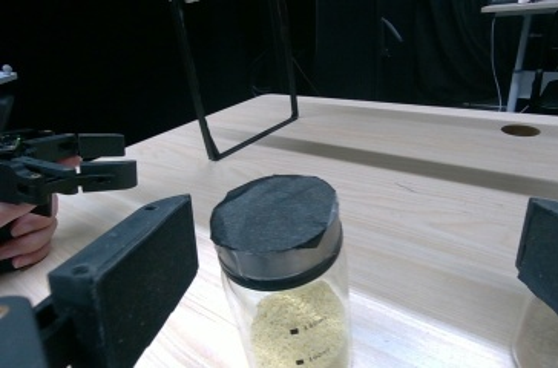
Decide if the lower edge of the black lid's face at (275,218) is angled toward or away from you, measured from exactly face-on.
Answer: toward
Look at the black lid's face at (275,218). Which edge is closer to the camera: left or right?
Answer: right
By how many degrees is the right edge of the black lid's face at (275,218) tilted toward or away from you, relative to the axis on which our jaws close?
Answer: toward by 5°
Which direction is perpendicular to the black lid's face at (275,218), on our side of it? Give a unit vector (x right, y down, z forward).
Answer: x=-0.16, y=-0.84, z=-0.52
